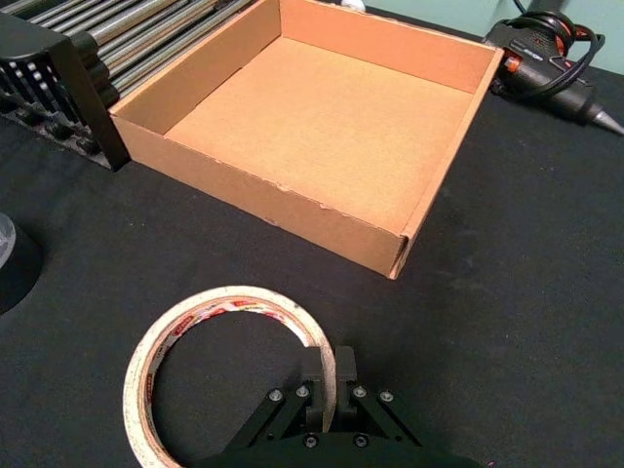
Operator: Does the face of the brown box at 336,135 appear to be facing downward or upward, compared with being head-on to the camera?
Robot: Upward
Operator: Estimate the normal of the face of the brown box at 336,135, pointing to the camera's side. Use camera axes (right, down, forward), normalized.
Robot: x=0.00, y=-0.58, z=-0.81
